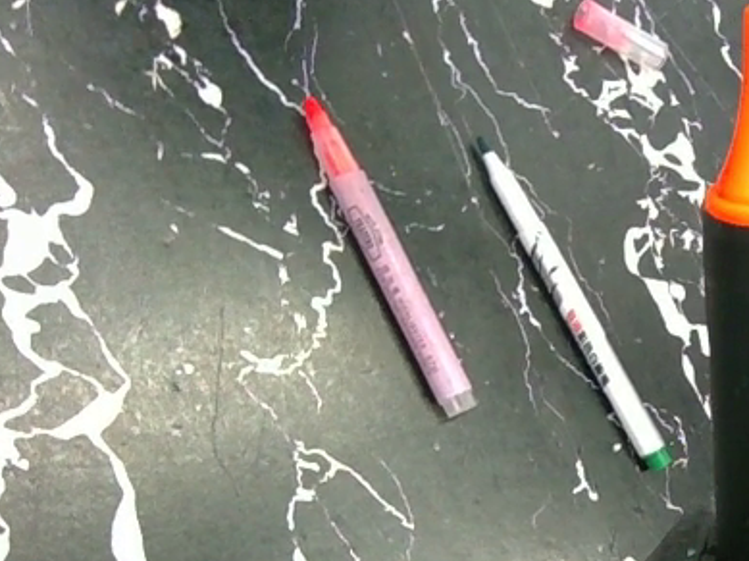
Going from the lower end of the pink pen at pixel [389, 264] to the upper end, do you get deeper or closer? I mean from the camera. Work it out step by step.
Ends: upper [306, 98]; lower [464, 412]
Axis, lower to upper (right, down, forward): (-0.40, -0.90, 0.15)
Result: deeper

